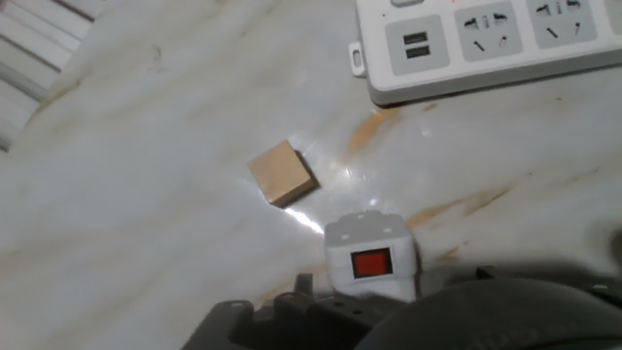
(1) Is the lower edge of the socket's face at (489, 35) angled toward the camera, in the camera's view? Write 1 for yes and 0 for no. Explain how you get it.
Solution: Normal (right, down, forward): [-0.13, -0.10, -0.99]
Result: 1
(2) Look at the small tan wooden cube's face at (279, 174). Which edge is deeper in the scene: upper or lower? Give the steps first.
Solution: Normal (right, down, forward): [-0.12, -0.16, -0.98]
Result: upper
